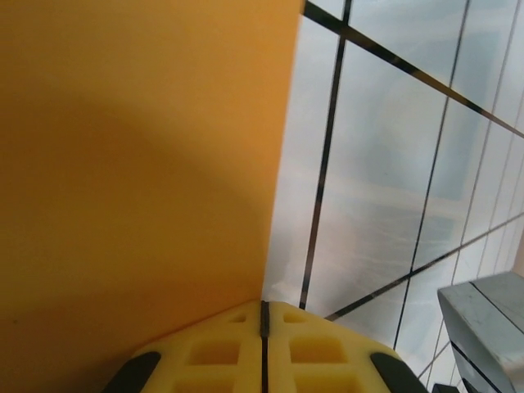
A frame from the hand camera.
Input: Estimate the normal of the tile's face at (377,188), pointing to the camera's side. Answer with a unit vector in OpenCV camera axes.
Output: x=0.69, y=0.21, z=-0.70
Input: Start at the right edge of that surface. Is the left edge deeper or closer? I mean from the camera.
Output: closer
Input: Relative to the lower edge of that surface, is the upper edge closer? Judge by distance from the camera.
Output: yes
